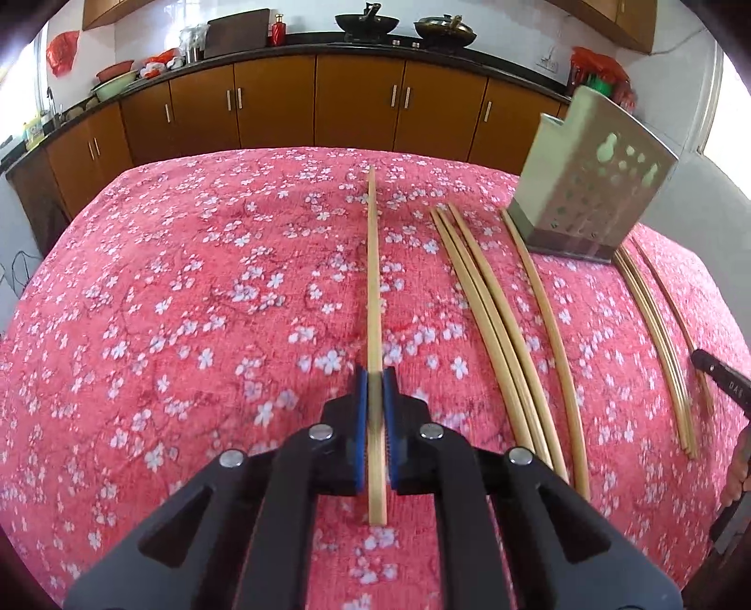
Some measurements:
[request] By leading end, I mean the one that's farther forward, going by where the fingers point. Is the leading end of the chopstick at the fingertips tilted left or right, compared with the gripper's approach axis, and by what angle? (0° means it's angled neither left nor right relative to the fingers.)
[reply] Left by 1 degree.
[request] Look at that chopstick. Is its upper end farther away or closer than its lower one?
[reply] Farther away.
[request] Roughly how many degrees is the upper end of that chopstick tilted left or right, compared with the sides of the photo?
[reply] Left by 1 degree.
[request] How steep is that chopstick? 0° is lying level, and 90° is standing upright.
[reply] 1 degree.
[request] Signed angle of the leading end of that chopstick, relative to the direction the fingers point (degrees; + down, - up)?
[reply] -36
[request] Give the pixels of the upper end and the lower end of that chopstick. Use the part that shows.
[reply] column 370, row 165 and column 378, row 525
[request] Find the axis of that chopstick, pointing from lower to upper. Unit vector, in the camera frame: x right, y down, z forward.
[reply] x=-0.02, y=-0.78, z=0.63
